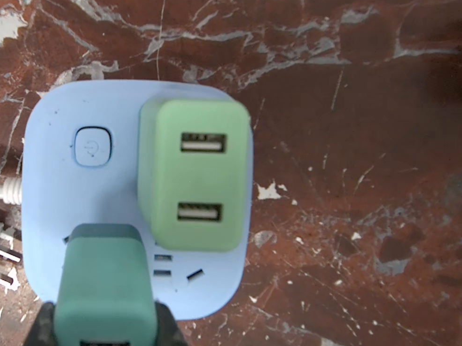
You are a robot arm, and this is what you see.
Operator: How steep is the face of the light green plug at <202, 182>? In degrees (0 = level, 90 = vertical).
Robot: 1°
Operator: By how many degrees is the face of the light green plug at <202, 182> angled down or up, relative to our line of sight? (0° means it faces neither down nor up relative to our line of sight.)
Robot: down by 13°
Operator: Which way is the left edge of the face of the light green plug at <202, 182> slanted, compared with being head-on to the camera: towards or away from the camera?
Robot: towards
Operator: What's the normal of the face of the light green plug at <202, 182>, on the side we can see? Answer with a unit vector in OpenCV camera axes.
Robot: (0.34, 0.19, -0.92)
